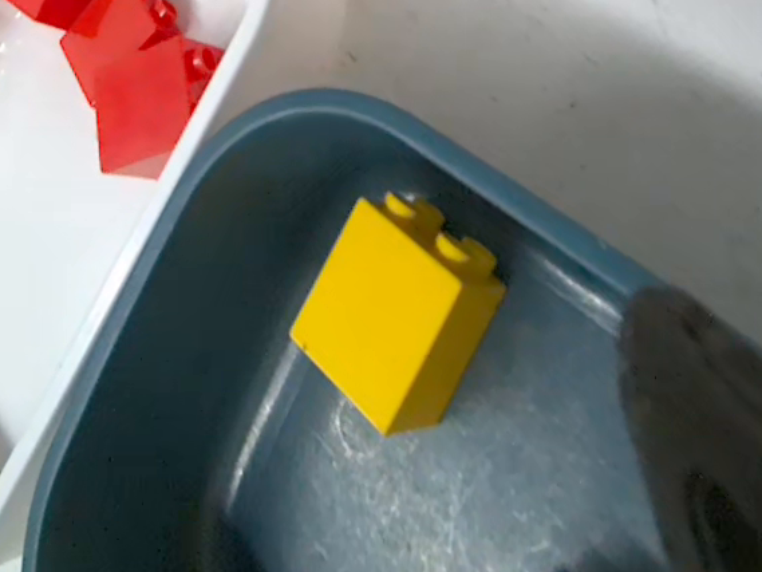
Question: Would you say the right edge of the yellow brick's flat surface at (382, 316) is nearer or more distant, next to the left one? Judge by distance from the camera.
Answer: nearer

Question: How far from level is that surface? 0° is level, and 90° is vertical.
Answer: 3 degrees

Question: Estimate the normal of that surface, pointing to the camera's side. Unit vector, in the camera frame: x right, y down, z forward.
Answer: (-0.40, 0.06, -0.91)

